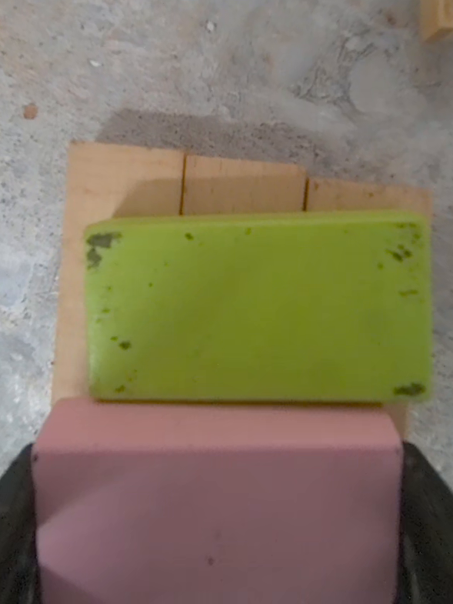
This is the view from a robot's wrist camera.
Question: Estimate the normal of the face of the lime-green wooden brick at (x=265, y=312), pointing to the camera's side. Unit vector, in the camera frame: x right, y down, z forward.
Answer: (-0.09, 0.25, -0.96)

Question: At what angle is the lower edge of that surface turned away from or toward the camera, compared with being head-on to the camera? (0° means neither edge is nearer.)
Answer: 15° away from the camera.

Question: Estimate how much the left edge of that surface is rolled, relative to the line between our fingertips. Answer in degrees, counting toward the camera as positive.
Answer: -6

